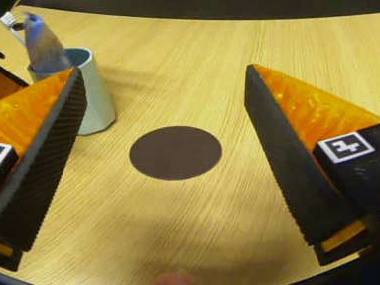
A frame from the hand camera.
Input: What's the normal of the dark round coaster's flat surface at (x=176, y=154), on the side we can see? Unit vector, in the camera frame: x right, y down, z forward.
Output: (-0.09, -0.68, -0.73)
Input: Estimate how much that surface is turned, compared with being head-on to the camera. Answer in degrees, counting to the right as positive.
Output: -8
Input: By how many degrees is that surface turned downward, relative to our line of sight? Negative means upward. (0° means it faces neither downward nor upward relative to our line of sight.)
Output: -41
